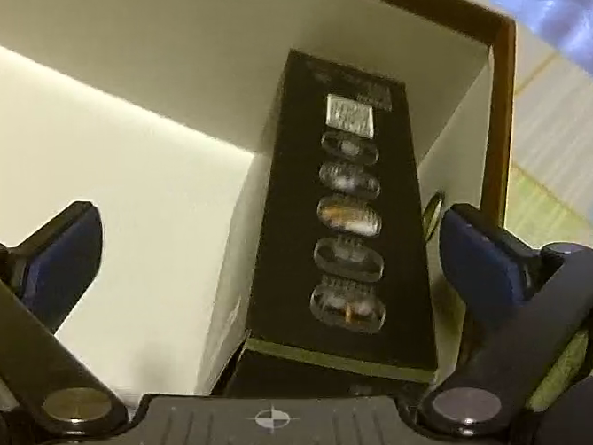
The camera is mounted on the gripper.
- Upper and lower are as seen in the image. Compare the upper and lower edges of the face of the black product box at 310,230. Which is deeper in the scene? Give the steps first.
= Normal (right, down, forward): [0.26, -0.70, -0.66]
Result: upper
